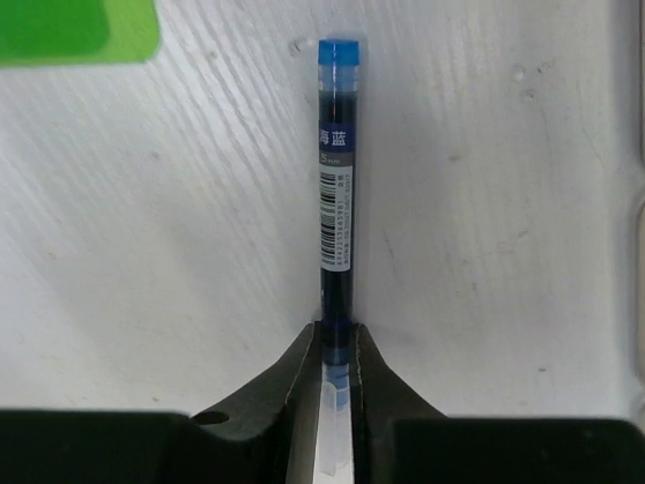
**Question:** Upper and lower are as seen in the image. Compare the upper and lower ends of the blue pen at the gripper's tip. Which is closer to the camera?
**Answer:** Upper

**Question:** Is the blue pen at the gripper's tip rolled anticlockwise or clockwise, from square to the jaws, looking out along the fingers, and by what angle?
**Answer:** Clockwise by 1°

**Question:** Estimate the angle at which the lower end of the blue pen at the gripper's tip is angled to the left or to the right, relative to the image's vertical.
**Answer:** Left by 1°

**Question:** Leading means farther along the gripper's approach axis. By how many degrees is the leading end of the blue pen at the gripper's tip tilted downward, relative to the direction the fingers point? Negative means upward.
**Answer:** -71

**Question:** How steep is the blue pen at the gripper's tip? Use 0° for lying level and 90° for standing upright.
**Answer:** 0°

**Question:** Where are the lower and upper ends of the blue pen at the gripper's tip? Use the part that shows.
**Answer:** (336,406) and (339,40)

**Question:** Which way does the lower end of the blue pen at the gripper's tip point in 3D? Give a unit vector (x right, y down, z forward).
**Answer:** [0.01, 0.90, 0.44]

